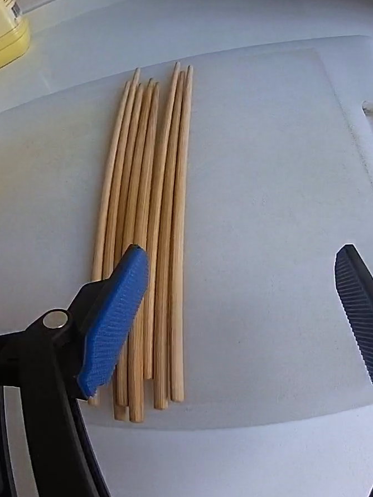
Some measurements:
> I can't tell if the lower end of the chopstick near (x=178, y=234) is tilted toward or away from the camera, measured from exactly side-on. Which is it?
Toward.
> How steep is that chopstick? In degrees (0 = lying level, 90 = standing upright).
0 degrees.
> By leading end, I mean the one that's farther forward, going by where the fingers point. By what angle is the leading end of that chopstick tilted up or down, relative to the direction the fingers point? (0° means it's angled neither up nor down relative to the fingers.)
Up by 40 degrees.
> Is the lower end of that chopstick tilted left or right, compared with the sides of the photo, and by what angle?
Left by 2 degrees.
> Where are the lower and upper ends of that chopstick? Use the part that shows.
(x=177, y=402) and (x=189, y=65)
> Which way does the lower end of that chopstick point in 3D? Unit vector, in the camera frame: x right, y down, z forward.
[-0.03, 0.92, -0.38]
